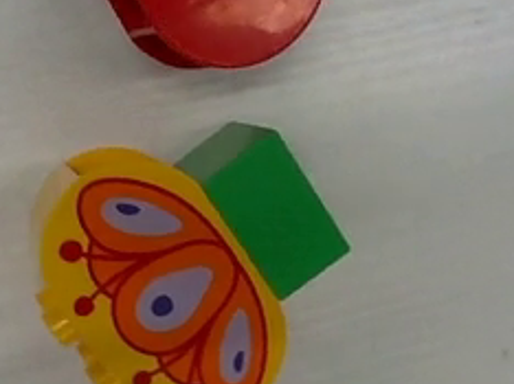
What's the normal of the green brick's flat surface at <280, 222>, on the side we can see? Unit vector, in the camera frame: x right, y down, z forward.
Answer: x=0.30, y=0.13, z=-0.94
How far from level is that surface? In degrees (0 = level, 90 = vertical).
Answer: 1°
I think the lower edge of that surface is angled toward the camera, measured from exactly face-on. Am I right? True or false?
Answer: false
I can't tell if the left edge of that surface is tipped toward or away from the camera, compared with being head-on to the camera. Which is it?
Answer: toward
